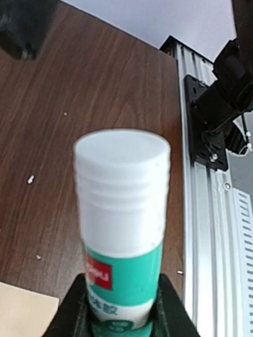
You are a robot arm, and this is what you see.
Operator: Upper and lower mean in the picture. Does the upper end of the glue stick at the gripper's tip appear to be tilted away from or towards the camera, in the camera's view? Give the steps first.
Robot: Ends: upper [127, 130]; lower [123, 335]
Axis, lower to upper (right, down, forward): x=0.01, y=-0.92, z=-0.40
Result: Towards.
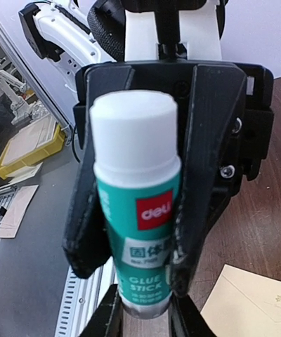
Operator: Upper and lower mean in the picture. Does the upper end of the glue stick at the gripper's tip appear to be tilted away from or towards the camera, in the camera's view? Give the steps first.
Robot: Ends: upper [129, 90]; lower [147, 318]
Axis, lower to upper (right, down, forward): x=-0.06, y=-0.90, z=-0.44
Result: Towards.
